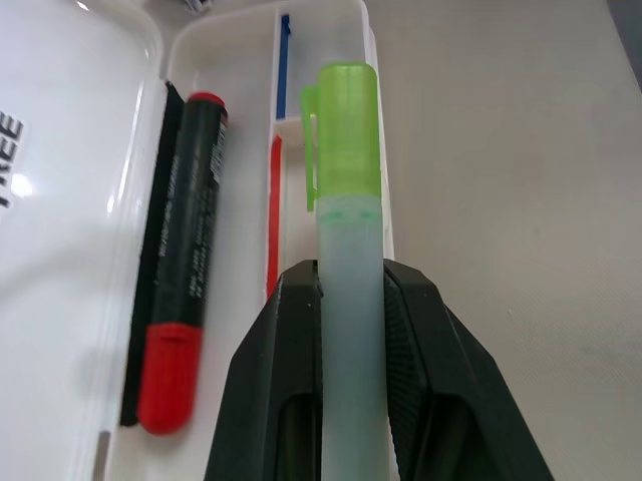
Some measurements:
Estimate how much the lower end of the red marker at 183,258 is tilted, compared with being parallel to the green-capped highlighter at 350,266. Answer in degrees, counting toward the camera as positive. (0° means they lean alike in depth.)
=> 0
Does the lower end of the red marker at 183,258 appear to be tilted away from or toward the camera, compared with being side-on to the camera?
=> toward
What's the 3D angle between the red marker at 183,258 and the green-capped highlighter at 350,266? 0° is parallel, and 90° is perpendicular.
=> 3°
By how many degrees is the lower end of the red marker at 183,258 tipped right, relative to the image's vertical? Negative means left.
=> -8
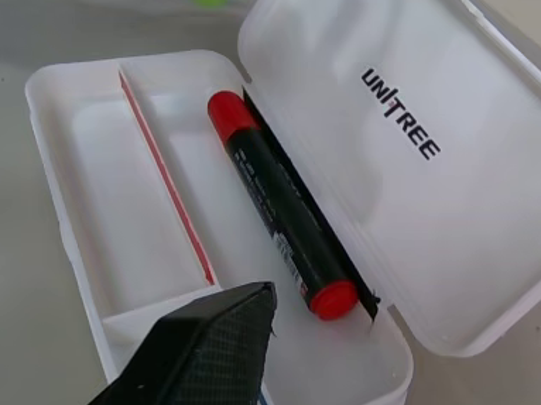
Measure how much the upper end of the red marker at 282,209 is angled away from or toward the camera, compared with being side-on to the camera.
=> 44° away
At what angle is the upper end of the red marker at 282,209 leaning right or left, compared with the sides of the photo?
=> 29° left
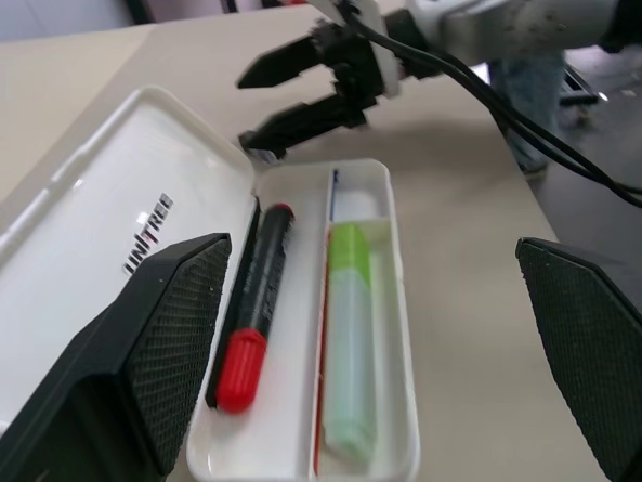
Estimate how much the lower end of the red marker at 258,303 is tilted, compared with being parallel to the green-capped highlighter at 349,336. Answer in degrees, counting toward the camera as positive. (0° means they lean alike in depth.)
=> 4
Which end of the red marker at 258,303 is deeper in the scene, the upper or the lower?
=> upper
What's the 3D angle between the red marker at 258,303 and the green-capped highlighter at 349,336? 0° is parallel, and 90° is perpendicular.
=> 4°
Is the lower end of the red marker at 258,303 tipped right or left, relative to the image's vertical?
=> left
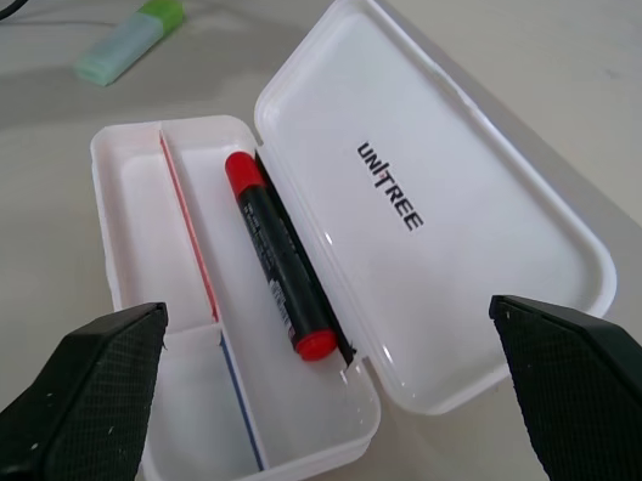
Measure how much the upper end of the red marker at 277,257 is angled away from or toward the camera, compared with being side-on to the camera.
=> 40° away
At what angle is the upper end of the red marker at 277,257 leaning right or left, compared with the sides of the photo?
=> 23° left
